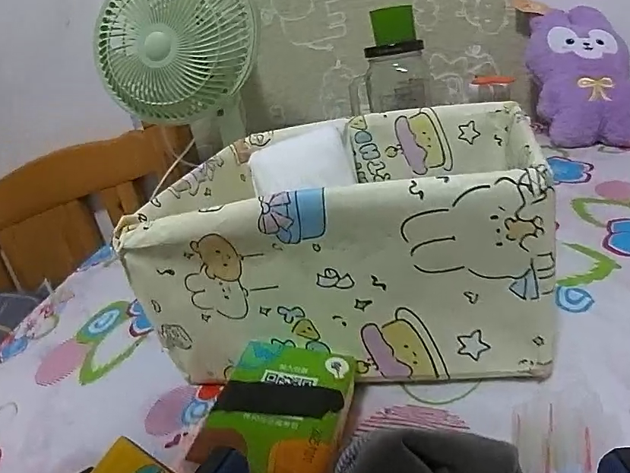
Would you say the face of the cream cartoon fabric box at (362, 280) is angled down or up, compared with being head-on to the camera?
Down.
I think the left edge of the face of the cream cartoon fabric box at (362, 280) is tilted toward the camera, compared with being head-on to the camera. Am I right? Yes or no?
No.
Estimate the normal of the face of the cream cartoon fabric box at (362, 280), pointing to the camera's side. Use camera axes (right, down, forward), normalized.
x=-0.27, y=0.46, z=-0.85
